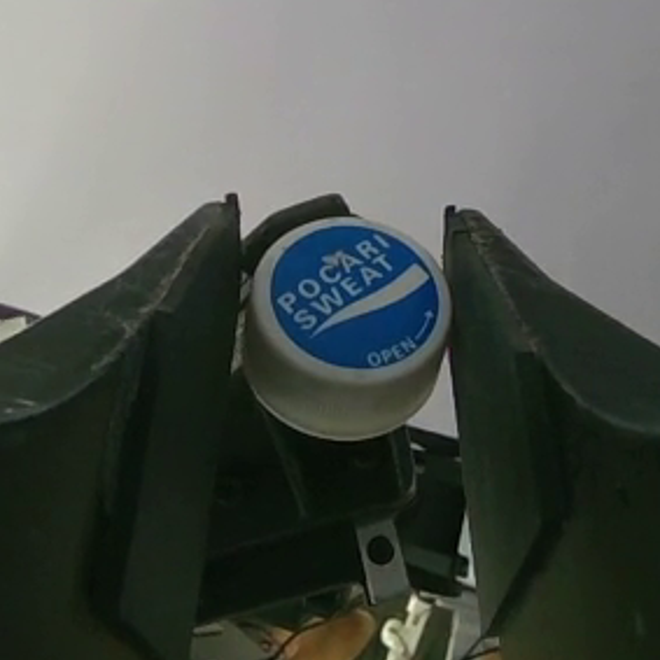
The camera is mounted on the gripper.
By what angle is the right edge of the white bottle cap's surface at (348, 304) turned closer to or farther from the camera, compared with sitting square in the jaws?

2° closer

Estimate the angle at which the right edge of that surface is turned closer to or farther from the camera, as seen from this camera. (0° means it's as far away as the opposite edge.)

2° closer

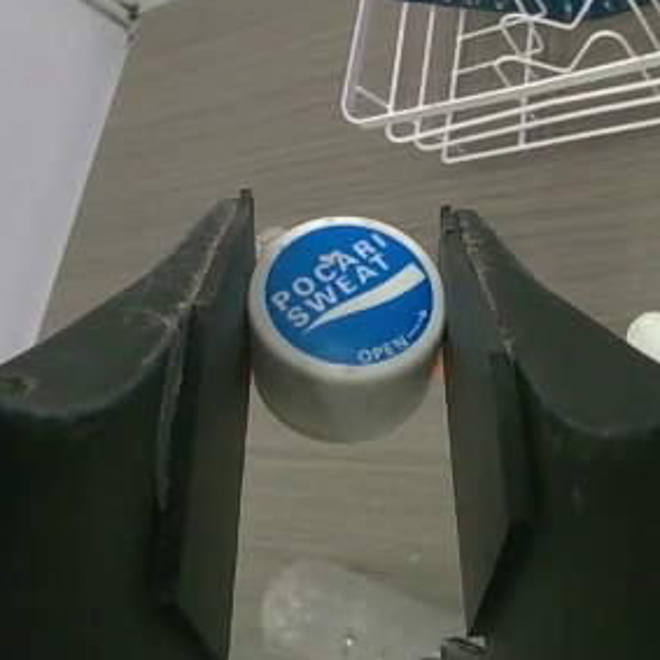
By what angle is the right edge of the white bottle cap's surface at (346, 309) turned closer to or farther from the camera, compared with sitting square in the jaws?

7° farther

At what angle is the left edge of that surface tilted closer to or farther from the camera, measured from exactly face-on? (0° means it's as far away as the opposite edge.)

7° closer

